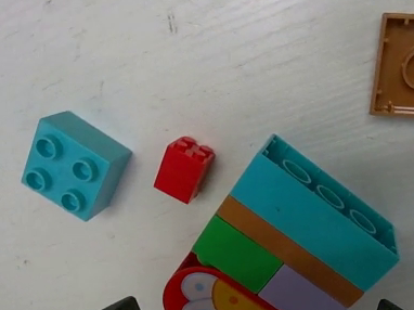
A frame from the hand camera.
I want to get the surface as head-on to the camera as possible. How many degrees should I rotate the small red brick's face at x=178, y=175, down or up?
Turn it up by 17°

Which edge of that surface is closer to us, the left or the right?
Right

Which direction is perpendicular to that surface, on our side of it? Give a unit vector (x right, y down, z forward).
(-0.28, 0.22, -0.93)

